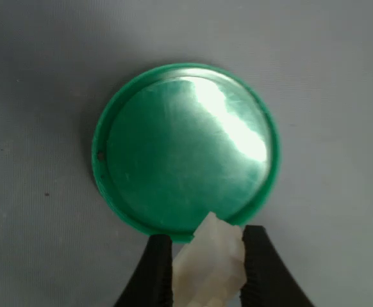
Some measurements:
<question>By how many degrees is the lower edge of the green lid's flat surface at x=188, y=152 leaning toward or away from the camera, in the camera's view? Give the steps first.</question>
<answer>Normal (right, down, forward): x=0.08, y=0.25, z=-0.97
Result: away by 14°</answer>
